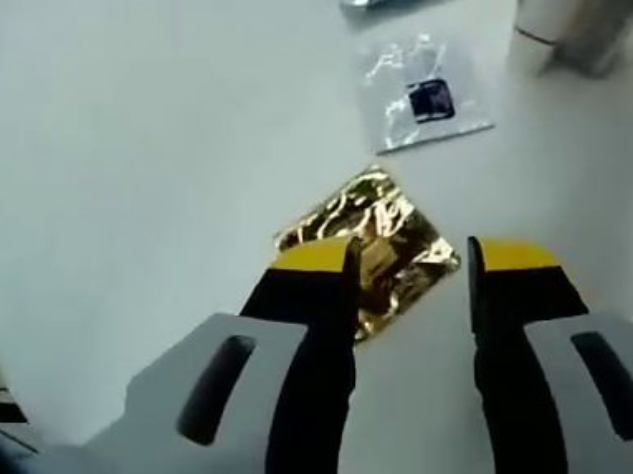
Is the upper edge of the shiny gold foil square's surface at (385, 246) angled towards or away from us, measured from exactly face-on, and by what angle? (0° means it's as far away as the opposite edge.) Away by 3 degrees.
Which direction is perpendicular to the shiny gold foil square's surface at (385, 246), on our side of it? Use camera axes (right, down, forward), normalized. (-0.26, -0.09, -0.96)
